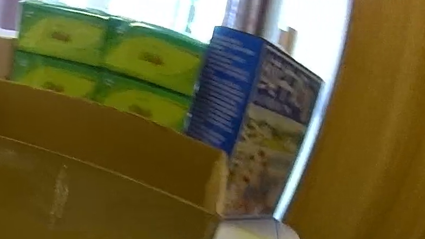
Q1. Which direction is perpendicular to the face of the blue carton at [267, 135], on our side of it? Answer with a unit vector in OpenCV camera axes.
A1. [0.74, 0.34, -0.59]

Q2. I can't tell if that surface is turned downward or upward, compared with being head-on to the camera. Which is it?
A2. down

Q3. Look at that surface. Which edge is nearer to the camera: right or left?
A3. left

